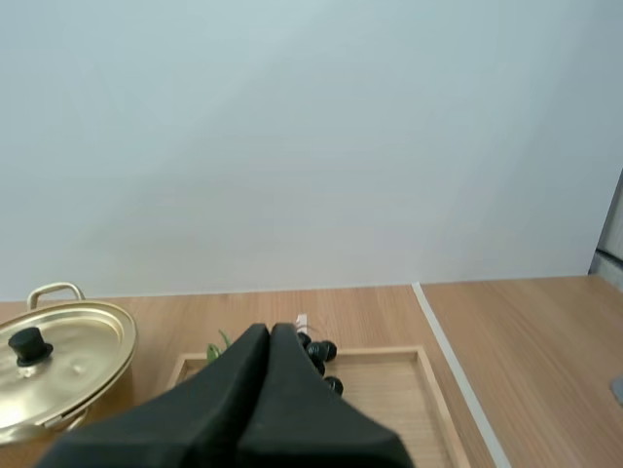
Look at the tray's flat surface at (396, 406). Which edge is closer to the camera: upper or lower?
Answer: The lower edge
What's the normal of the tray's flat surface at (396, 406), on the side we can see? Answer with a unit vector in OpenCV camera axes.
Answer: x=-0.04, y=-0.90, z=-0.44
